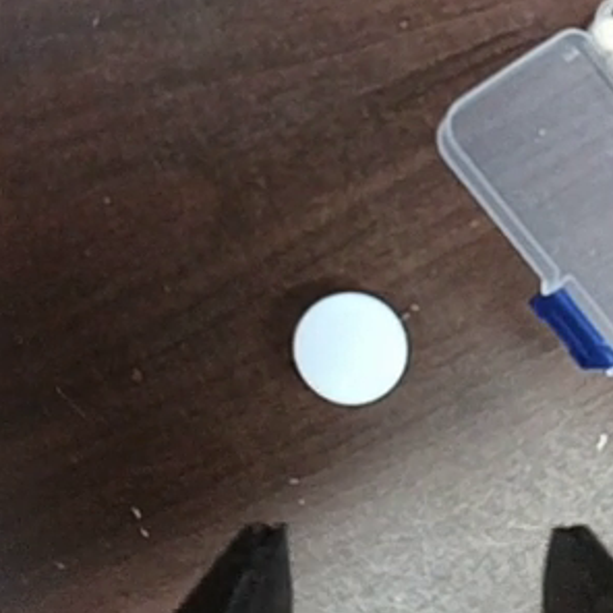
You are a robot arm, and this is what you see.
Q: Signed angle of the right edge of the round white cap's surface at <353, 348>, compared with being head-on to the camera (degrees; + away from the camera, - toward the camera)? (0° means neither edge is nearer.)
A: 6
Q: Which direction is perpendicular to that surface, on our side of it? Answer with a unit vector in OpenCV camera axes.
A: x=0.03, y=-0.04, z=-1.00
